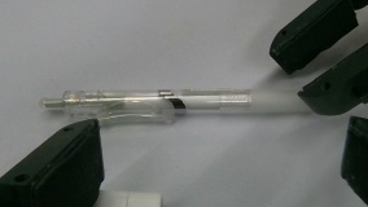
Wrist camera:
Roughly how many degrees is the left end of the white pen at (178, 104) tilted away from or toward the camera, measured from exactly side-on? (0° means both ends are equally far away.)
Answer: 2 degrees toward
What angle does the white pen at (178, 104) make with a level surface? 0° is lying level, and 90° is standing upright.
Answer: 0 degrees
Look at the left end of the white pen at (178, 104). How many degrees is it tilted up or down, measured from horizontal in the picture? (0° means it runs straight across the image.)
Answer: 2 degrees down
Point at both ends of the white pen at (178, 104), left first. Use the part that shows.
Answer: (40, 109) and (310, 100)
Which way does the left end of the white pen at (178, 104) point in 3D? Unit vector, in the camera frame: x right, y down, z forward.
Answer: [-1.00, 0.03, -0.05]
